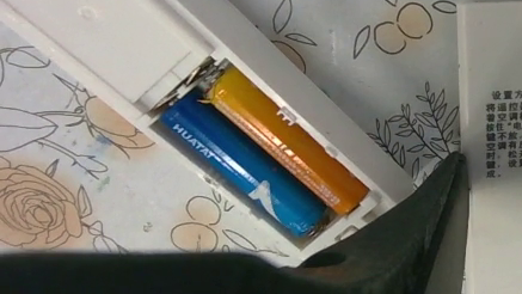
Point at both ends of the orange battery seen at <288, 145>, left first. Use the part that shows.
<215, 79> and <356, 205>
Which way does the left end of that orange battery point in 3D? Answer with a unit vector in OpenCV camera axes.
(-0.72, -0.69, -0.13)
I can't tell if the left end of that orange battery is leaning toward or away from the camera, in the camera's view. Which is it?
Toward.
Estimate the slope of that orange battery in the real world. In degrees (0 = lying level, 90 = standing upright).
2 degrees.
